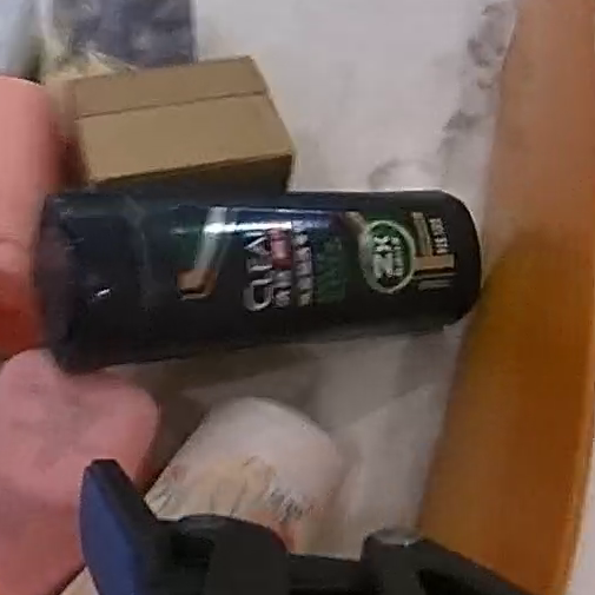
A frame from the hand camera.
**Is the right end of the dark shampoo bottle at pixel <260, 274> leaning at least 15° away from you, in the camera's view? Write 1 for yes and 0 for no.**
1

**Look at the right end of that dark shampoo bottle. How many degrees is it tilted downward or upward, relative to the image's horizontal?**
up by 4°

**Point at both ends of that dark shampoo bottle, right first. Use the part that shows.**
<481, 257> and <36, 291>

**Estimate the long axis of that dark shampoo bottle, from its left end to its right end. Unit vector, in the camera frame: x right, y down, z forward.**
[0.85, -0.07, 0.53]

